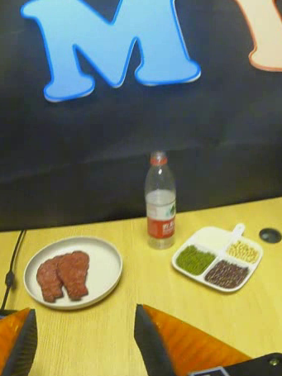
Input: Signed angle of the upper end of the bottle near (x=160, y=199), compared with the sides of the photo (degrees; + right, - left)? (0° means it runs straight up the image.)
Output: -3
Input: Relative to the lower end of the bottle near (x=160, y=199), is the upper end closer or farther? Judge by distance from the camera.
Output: Closer
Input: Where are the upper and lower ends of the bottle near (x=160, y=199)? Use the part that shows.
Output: (x=156, y=151) and (x=161, y=248)
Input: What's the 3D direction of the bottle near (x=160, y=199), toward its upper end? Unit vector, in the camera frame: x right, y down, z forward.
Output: (-0.07, -0.96, -0.29)
